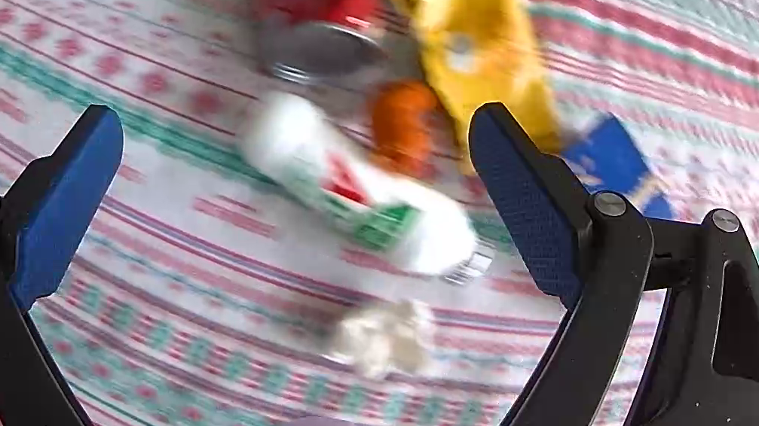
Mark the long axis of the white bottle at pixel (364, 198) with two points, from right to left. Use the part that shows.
(485, 271) and (247, 117)
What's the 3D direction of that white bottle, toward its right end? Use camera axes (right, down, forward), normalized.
[0.83, 0.56, 0.09]
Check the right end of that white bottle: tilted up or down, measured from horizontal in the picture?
Down.
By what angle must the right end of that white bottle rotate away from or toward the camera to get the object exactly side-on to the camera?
Turn it toward the camera by 3°.
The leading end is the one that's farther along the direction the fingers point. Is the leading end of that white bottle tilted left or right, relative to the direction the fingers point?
Left.
